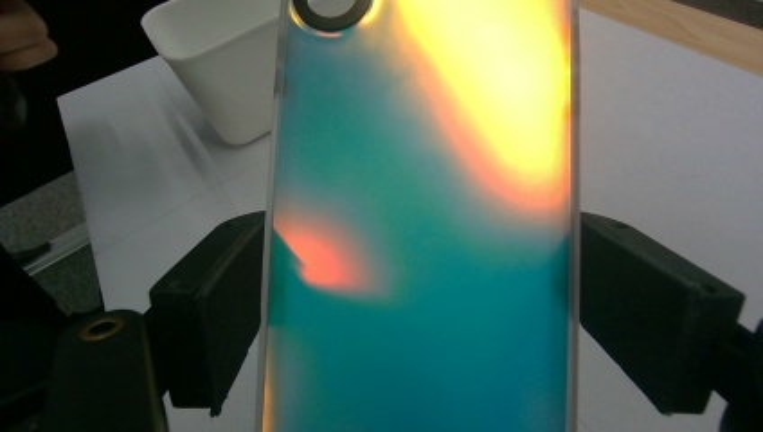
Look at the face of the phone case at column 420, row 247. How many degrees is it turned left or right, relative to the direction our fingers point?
0°.
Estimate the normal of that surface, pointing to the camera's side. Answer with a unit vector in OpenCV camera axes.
[0.01, -0.06, -1.00]
